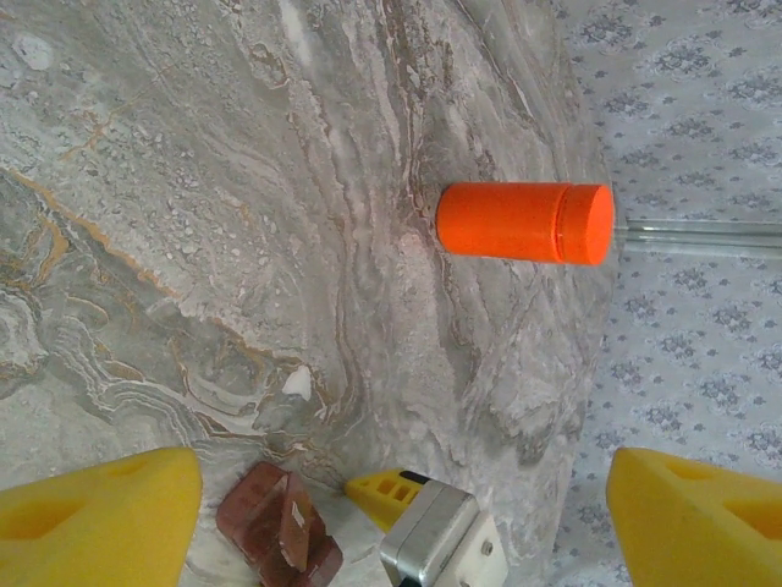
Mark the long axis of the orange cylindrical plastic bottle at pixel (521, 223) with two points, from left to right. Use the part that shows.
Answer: (437, 218) and (612, 227)
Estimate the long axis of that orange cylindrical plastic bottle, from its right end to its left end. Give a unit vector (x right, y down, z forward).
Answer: x=-0.76, y=-0.14, z=0.64
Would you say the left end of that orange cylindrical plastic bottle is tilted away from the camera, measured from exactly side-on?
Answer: yep
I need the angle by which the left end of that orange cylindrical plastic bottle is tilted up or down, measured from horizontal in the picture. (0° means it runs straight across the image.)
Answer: up by 3 degrees
